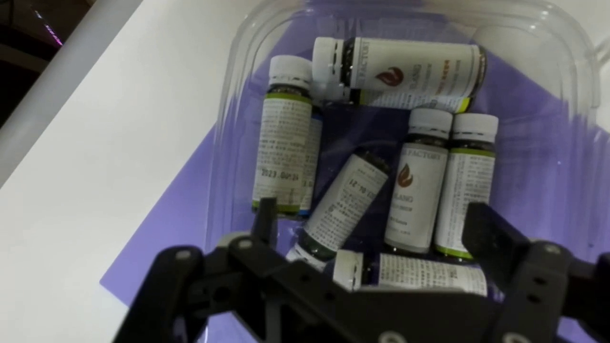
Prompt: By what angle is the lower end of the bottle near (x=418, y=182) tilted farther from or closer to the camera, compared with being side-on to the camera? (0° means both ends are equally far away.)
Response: 1 degree closer to the camera

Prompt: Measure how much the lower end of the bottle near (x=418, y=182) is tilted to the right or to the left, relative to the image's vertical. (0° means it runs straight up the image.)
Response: 10 degrees to the left

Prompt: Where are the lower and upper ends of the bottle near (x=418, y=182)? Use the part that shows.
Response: (x=405, y=254) and (x=432, y=109)

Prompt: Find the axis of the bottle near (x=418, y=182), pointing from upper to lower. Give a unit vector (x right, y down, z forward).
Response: (-0.18, 0.98, 0.00)

